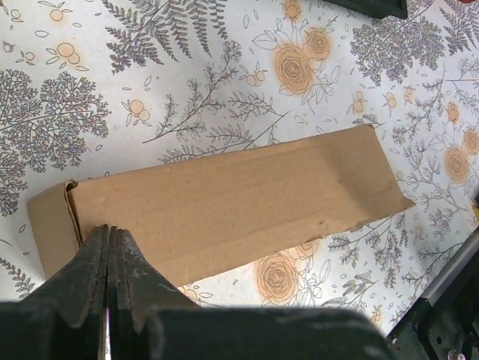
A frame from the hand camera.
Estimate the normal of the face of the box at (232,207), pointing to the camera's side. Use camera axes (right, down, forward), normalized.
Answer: x=0.58, y=-0.20, z=-0.79
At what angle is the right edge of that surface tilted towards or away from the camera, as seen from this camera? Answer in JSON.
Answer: {"direction": "away", "degrees": 35}
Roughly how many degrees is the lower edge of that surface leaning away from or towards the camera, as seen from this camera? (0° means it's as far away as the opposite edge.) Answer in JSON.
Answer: {"direction": "towards", "degrees": 10}
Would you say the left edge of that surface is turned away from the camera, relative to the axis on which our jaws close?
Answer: No.
